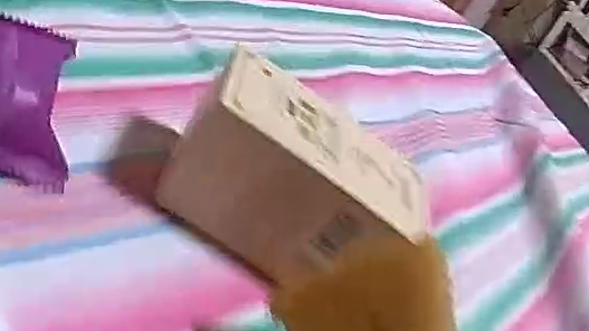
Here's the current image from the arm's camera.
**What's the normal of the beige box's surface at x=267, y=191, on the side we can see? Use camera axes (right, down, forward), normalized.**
[-0.07, 0.49, -0.87]

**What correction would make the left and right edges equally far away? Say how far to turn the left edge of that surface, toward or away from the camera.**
turn it toward the camera by 8°

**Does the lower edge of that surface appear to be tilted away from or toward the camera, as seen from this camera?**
away from the camera

